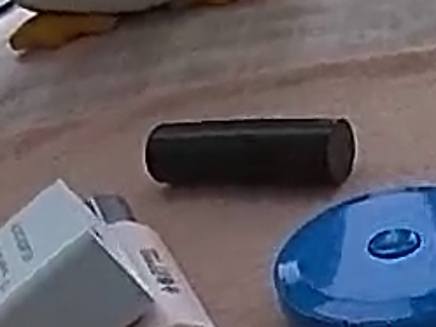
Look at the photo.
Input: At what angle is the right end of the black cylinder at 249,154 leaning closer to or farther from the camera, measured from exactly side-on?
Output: 29 degrees closer to the camera
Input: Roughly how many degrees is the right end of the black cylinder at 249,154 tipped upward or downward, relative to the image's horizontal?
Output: 0 degrees
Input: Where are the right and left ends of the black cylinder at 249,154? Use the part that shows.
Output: 353,156 and 145,155
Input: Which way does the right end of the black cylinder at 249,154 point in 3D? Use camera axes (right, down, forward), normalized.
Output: x=0.86, y=0.01, z=-0.51
